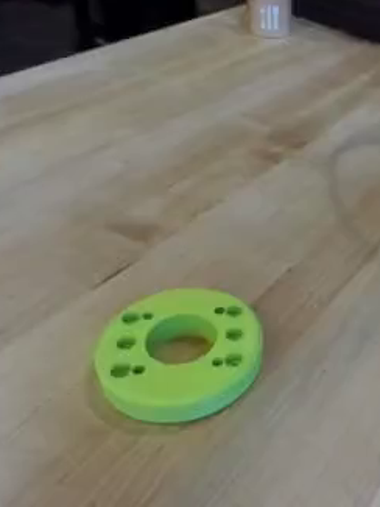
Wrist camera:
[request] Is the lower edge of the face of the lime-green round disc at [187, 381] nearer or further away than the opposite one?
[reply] Nearer
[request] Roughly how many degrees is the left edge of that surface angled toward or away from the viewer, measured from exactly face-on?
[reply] 10 deg away from the viewer
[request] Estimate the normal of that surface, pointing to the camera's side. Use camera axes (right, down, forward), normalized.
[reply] (-0.12, -0.73, -0.67)
